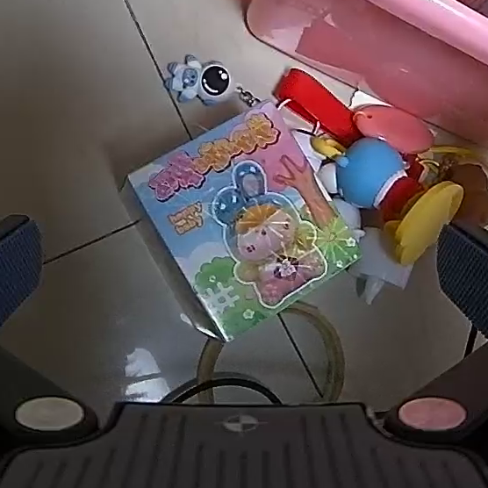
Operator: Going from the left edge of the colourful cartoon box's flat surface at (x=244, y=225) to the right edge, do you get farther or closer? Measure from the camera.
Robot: farther
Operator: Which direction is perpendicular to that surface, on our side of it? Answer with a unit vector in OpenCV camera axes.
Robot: x=0.23, y=-0.04, z=-0.97
